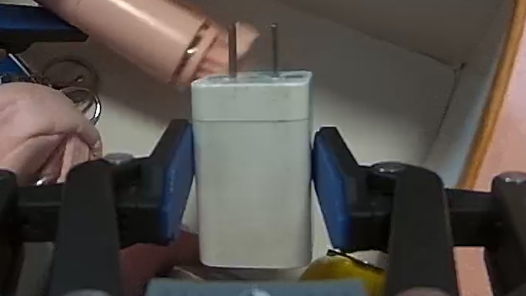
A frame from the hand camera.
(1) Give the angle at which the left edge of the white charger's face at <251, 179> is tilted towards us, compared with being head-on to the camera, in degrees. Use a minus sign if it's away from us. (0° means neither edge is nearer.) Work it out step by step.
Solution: Normal (right, down, forward): x=-0.06, y=0.10, z=-0.99
Result: -5
